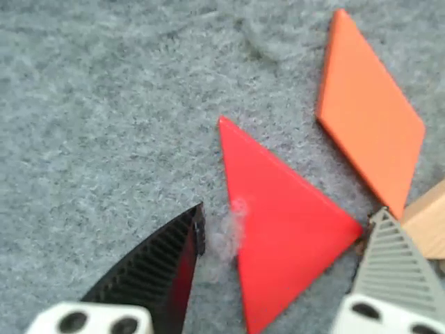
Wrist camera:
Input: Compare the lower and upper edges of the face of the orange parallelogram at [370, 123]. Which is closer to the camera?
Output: the upper edge
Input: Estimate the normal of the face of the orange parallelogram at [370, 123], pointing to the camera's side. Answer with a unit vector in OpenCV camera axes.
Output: [-0.07, 0.26, -0.96]
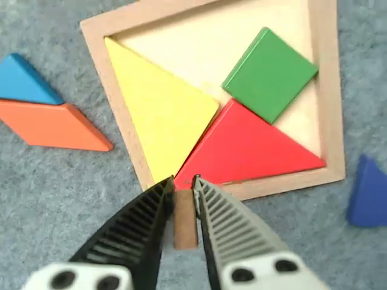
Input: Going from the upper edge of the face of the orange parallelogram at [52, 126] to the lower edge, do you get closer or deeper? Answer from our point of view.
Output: deeper
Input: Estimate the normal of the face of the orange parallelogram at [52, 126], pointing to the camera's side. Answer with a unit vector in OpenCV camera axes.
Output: [-0.05, 0.41, -0.91]
